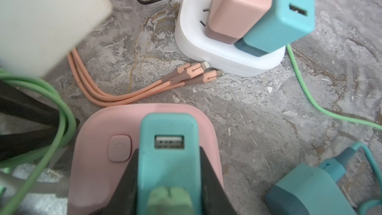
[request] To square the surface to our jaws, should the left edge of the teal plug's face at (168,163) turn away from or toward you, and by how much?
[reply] turn it toward me by 4 deg
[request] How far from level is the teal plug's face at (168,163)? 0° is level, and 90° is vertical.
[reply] 10 deg
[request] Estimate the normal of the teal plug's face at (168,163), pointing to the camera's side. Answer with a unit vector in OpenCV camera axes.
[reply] (0.10, -0.07, -0.99)
